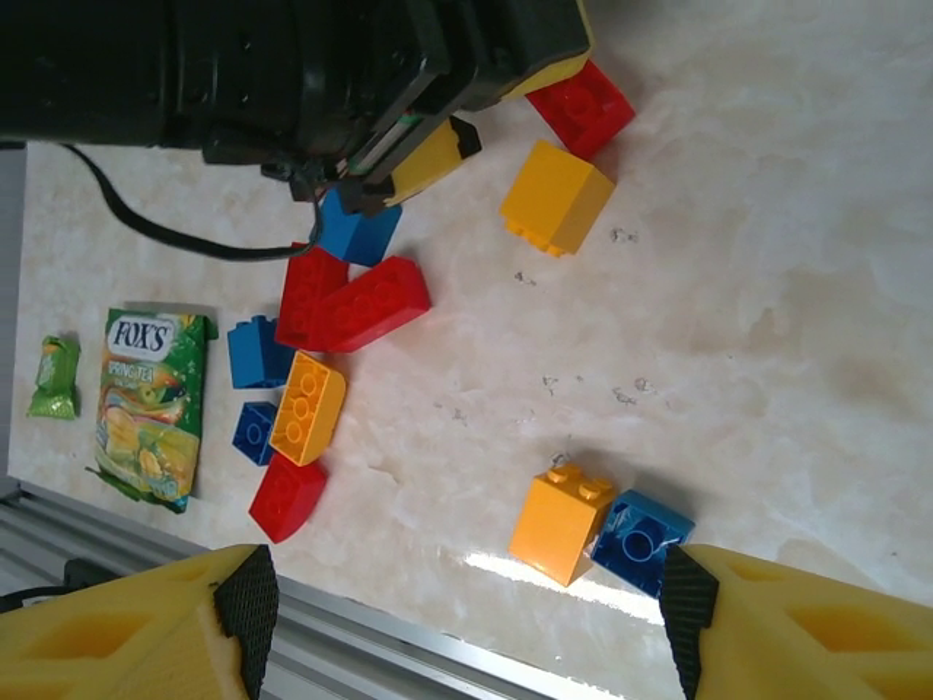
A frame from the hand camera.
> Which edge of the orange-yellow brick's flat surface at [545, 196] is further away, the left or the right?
Left
